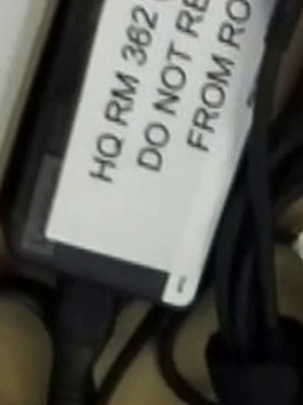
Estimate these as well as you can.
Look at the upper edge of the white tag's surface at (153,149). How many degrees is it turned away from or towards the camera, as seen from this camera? towards the camera by 5°
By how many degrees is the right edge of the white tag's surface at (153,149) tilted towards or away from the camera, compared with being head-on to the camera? away from the camera by 11°
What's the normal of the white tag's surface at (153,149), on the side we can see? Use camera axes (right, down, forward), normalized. x=0.19, y=0.12, z=-0.97
